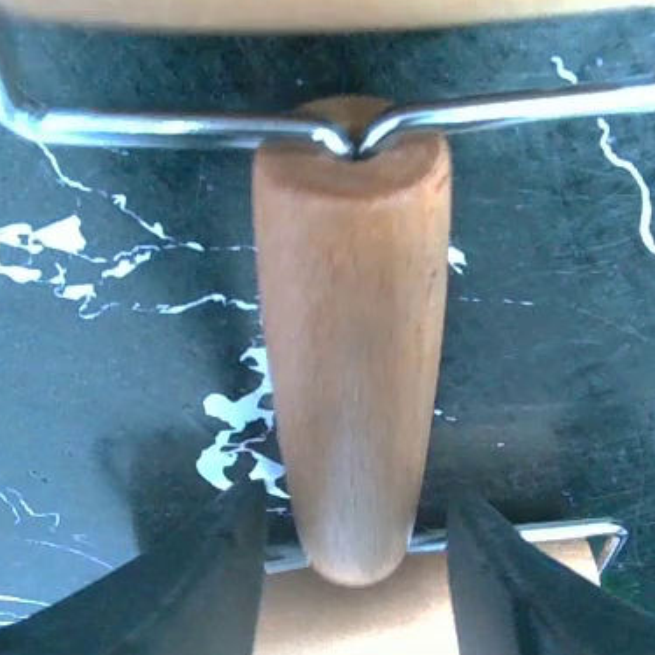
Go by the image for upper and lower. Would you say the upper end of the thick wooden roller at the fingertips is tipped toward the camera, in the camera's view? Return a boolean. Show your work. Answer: Ends: upper column 351, row 135; lower column 356, row 585
Axis, lower to upper (right, down, forward): x=-0.03, y=-0.71, z=-0.71
Result: true
